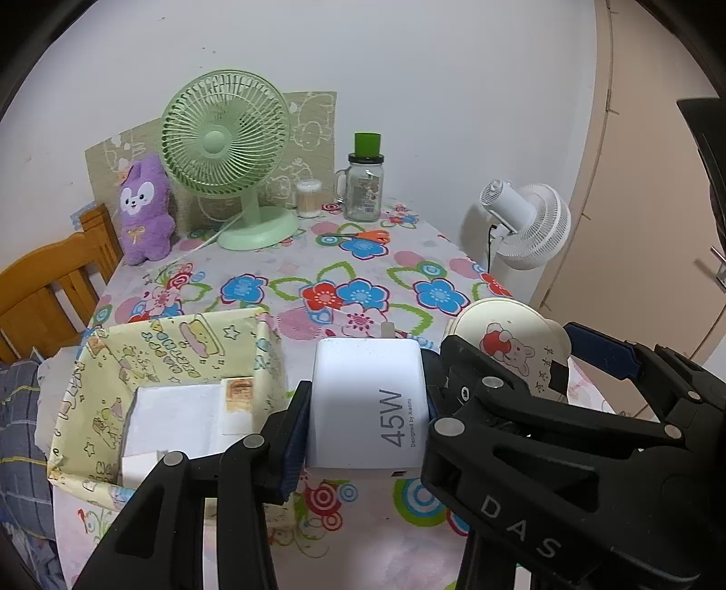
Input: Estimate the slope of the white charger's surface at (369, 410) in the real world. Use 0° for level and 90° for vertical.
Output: 8 degrees.
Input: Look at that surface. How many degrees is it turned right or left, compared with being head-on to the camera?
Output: 1 degree left.
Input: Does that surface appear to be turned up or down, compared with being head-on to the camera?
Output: Up.
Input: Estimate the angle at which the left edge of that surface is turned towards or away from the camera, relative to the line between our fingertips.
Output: 2 degrees away from the camera.
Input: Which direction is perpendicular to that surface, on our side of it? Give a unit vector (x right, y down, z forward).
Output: (-0.03, -0.69, -0.72)
